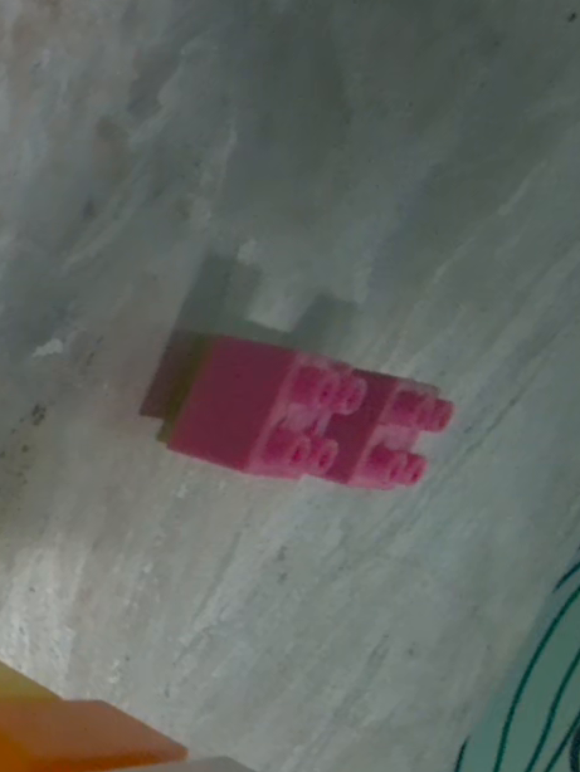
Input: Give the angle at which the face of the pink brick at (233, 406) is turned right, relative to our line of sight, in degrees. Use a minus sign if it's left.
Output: -25
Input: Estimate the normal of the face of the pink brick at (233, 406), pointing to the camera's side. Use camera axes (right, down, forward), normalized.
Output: [-0.39, -0.14, -0.91]
